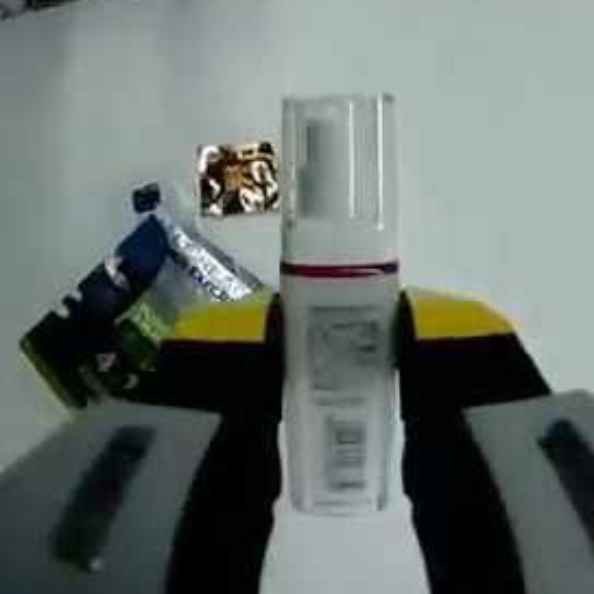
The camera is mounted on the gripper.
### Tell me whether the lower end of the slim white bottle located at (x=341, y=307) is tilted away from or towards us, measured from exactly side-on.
Away from us

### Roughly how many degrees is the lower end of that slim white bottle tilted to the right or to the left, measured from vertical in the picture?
0°

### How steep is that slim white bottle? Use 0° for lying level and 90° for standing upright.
39°

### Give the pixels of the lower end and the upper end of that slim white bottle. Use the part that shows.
(x=343, y=514) and (x=340, y=94)

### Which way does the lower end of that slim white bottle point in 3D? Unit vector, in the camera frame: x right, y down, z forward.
x=0.02, y=0.94, z=0.34

